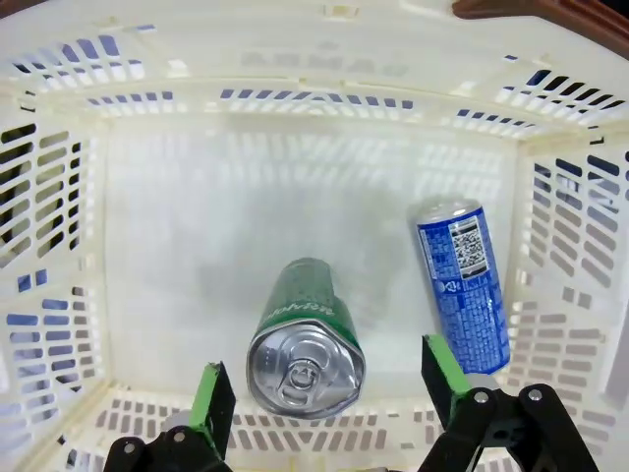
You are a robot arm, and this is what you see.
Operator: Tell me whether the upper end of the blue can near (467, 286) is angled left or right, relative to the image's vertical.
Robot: Left.
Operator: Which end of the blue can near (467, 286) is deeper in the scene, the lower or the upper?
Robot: The lower end.
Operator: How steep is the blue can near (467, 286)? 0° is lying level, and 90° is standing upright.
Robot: 2°.
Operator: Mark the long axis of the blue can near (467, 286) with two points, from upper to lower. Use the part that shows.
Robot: (444, 198) and (484, 375)
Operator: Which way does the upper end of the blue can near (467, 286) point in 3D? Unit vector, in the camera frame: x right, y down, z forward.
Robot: (-0.31, -0.95, -0.07)
